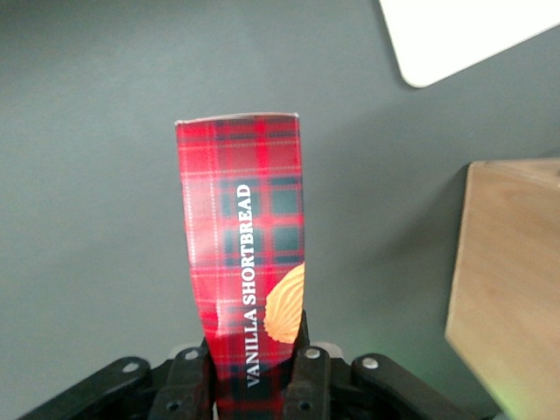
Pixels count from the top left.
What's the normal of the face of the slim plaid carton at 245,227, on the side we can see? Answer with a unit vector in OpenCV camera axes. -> x=0.05, y=0.13, z=-0.99
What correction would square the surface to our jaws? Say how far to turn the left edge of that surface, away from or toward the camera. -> turn it 3 degrees away from the camera
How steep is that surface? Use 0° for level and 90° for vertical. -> 12 degrees
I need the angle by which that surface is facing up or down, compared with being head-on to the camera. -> 10 degrees down
